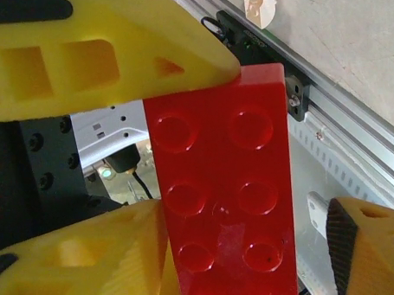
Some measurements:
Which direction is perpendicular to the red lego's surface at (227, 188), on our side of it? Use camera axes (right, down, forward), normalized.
(-0.16, 0.41, -0.90)

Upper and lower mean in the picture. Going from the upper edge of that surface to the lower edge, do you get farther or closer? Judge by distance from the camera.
Farther.

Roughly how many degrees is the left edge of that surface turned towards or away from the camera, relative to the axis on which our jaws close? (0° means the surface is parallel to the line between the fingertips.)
Away by 2°.

